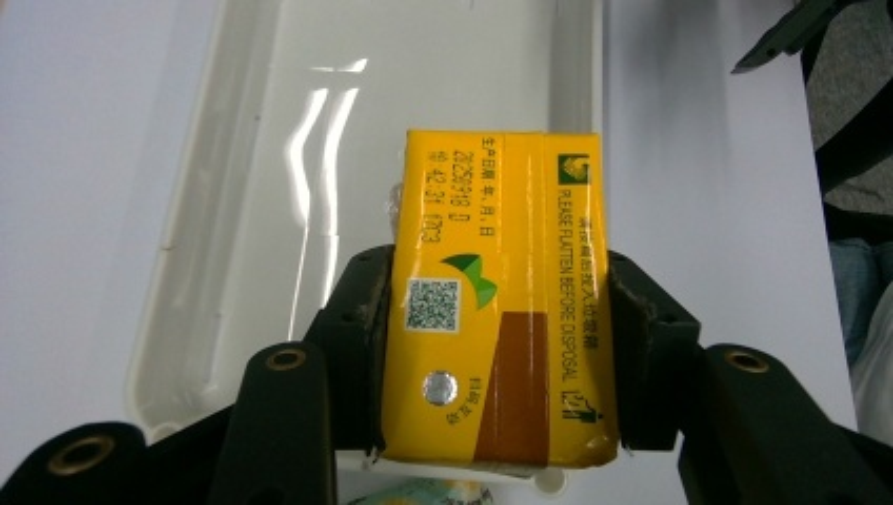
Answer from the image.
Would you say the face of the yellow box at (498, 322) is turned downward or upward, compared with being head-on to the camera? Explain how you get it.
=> Normal (right, down, forward): [-0.03, -0.35, -0.94]
Result: Upward
